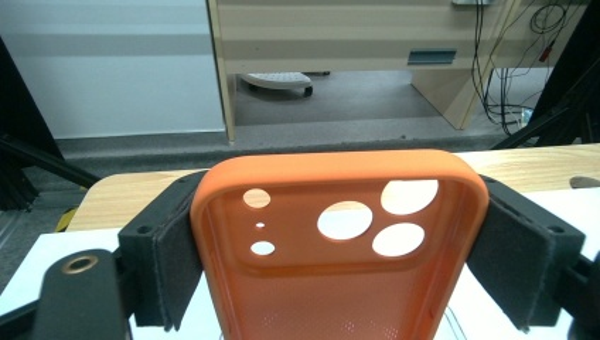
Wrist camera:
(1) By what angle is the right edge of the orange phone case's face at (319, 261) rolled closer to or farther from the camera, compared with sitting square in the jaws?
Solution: farther from the camera by 3°
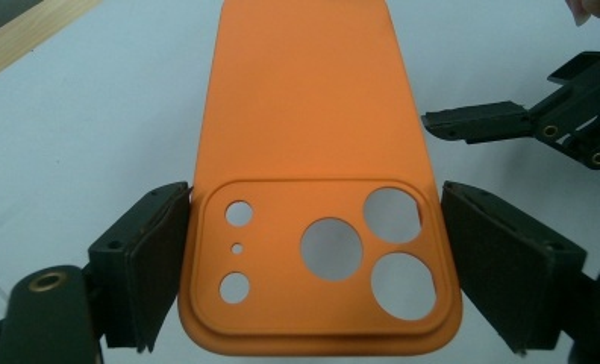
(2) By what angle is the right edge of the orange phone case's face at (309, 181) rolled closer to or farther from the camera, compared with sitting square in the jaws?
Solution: 0°
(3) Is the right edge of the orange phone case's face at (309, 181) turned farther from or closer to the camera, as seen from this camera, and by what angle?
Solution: farther from the camera by 5°
